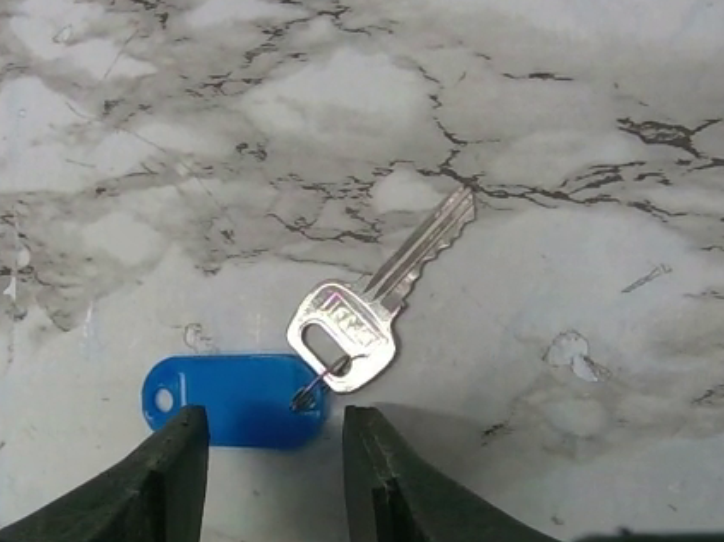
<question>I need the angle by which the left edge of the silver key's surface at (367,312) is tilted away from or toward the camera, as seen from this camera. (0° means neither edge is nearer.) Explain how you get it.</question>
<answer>Normal (right, down, forward): x=-0.26, y=-0.10, z=-0.96
Result: Away by 15°</answer>
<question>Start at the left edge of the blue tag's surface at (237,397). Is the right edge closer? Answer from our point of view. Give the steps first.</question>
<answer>Normal (right, down, forward): x=-0.29, y=-0.04, z=-0.96
Result: Yes</answer>
